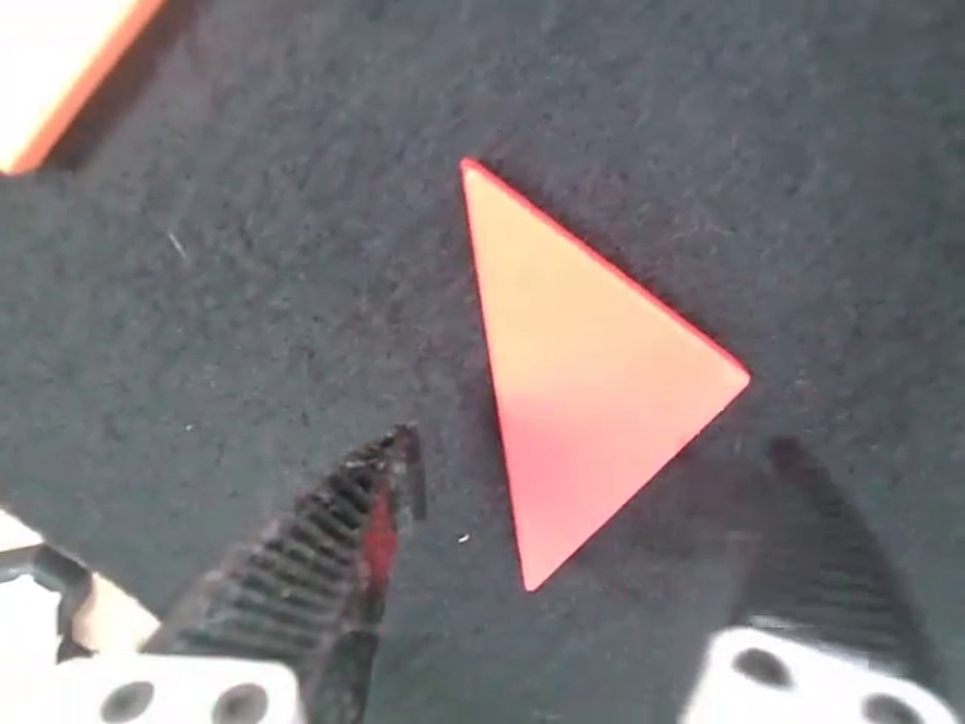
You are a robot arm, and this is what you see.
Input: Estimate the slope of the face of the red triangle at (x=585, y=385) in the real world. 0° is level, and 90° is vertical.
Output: 3°
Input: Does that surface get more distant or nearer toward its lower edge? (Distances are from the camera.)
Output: more distant
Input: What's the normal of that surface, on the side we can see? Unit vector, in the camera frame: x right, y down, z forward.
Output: [0.03, 0.43, -0.90]
